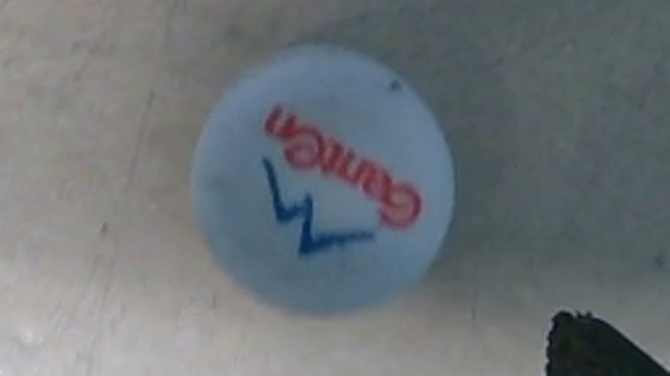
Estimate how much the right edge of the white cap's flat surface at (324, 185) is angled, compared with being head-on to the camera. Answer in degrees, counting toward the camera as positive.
-1

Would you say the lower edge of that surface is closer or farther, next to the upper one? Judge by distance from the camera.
Farther.

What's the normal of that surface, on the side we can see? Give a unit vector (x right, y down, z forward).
x=0.02, y=0.20, z=-0.98

